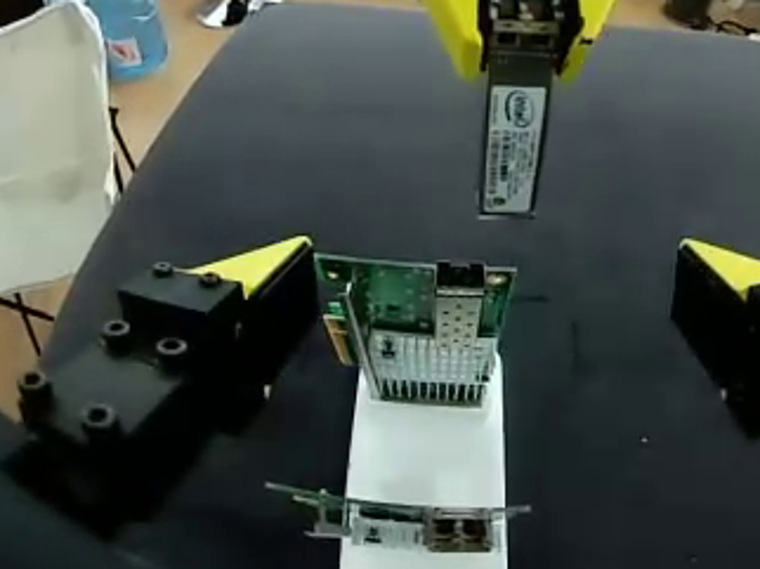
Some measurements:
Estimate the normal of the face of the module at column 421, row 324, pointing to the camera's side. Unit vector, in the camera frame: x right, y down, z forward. (-0.18, 0.82, -0.55)
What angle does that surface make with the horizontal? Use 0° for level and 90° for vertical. 86 degrees
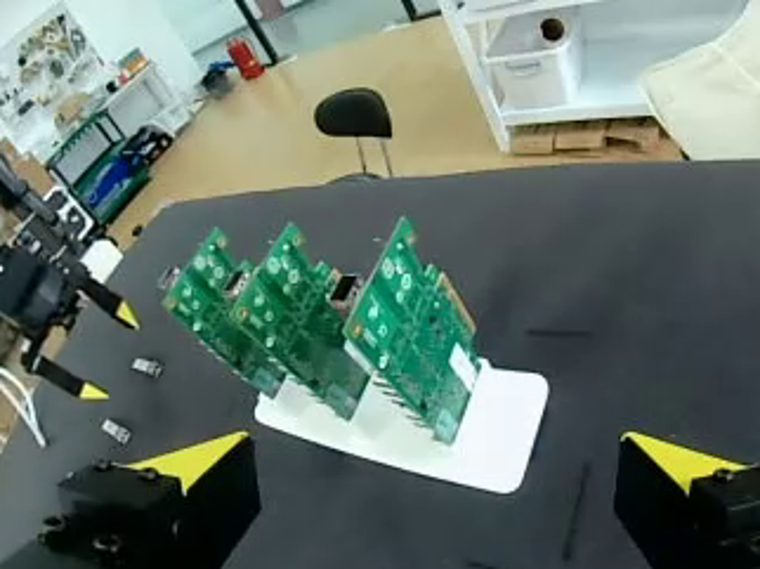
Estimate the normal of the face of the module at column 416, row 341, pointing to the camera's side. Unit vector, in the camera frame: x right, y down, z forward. (0.80, 0.05, -0.60)
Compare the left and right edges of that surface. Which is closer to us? left
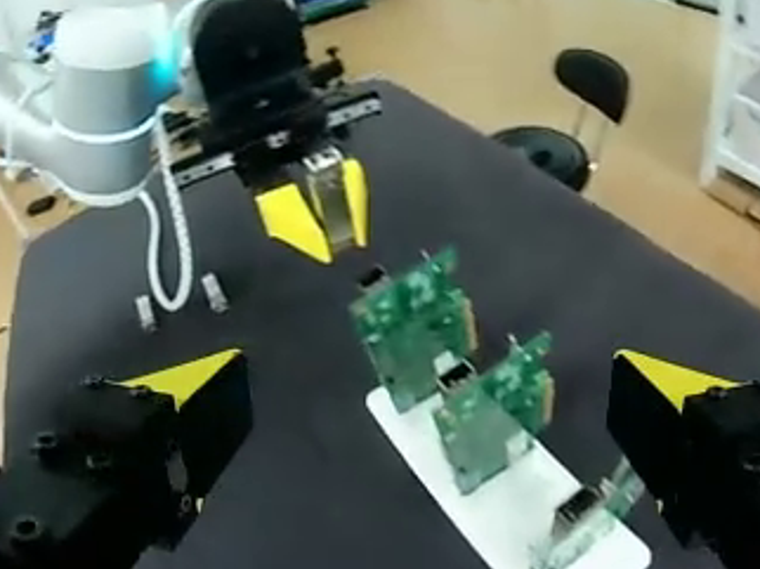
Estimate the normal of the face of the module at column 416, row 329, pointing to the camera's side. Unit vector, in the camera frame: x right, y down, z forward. (0.47, 0.54, -0.69)
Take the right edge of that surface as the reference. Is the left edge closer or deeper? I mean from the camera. closer
